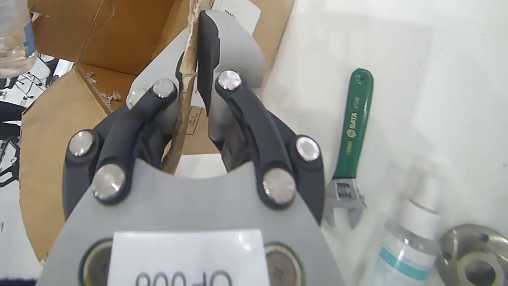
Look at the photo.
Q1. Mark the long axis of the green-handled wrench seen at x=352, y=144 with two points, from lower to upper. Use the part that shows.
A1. x=336, y=228 and x=362, y=68

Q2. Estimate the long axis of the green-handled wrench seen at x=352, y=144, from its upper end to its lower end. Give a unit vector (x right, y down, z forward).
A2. (-0.24, 0.94, 0.23)

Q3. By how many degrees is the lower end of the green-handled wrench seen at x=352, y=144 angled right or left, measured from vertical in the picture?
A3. Left by 9°.

